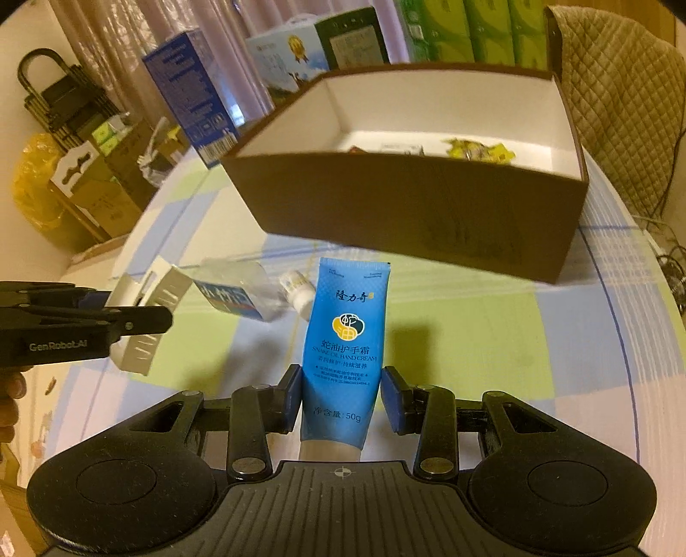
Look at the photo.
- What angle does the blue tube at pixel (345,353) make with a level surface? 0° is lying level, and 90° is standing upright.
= 4°.
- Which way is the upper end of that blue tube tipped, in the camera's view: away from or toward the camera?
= Away.
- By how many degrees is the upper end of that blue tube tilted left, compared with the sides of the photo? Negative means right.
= -6
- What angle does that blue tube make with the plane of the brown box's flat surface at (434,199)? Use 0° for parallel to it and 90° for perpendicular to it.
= 69°.
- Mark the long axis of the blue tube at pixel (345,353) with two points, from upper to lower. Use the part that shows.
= (356,258) and (334,446)
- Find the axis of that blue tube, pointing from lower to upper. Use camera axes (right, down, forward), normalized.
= (0.10, -0.76, 0.65)
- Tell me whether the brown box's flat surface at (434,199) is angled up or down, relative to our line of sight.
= Down.
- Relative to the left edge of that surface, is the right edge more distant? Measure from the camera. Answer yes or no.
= No.
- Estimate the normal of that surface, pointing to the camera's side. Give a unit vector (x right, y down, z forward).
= (-0.41, 0.79, -0.45)
